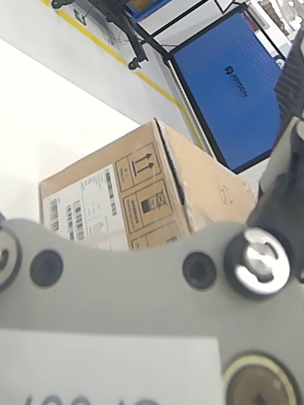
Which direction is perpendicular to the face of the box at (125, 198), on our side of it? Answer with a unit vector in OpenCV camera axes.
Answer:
[-0.49, -0.16, -0.86]
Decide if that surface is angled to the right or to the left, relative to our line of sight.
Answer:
Left
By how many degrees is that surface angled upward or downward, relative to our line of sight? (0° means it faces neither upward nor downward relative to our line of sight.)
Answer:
12 deg up
